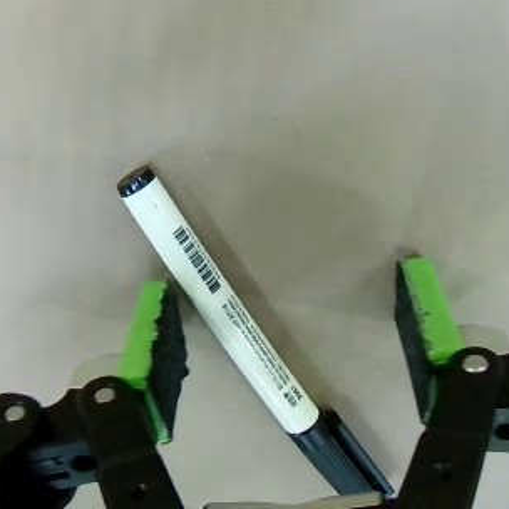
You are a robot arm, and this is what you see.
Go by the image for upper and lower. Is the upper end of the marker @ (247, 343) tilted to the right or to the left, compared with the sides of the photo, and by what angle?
37° to the left.
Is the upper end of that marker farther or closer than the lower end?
Closer.
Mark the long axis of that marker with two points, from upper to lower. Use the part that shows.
(127, 175) and (376, 504)
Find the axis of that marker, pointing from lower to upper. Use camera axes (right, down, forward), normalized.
x=-0.52, y=-0.77, z=-0.36
